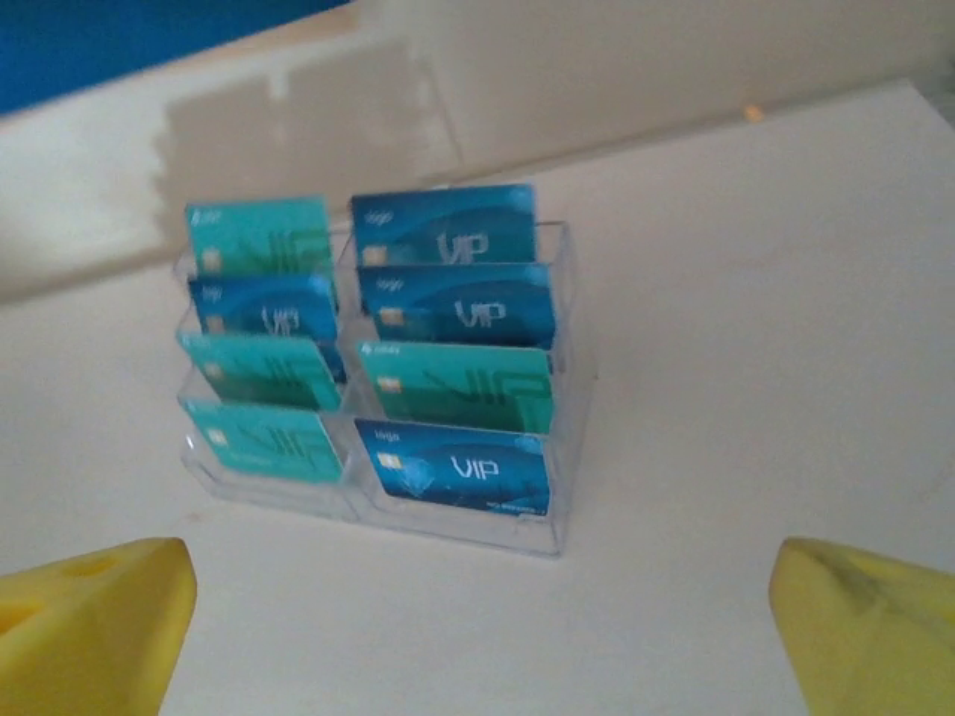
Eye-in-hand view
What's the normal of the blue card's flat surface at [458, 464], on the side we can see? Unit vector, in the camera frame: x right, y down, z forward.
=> [-0.33, 0.61, -0.72]
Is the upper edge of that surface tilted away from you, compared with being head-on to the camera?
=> No.
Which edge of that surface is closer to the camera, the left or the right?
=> The right edge.
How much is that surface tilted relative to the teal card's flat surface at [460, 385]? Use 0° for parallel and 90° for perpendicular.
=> 1 degree.
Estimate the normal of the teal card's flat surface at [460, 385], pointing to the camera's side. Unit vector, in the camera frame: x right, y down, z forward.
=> [-0.32, 0.63, -0.71]
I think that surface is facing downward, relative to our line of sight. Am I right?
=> Yes.
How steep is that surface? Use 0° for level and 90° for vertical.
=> 75 degrees.
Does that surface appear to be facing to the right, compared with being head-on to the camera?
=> No.
